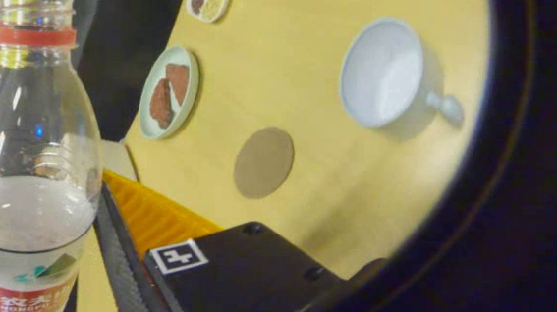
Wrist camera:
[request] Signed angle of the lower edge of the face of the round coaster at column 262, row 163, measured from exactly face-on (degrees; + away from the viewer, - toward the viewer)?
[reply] -13
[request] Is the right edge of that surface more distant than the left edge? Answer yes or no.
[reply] no
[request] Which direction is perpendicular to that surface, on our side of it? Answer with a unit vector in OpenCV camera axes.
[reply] x=-0.69, y=-0.15, z=-0.71
